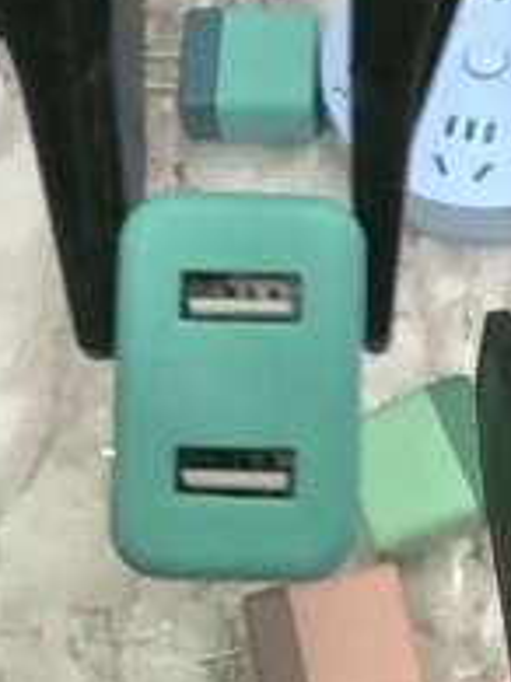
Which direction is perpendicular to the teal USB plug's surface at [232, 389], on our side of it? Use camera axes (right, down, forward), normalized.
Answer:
x=0.02, y=-0.03, z=-1.00
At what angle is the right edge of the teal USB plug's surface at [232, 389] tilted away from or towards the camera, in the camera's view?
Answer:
0 degrees
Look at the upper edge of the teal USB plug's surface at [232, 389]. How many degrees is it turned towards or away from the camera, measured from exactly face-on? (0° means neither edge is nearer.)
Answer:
0 degrees
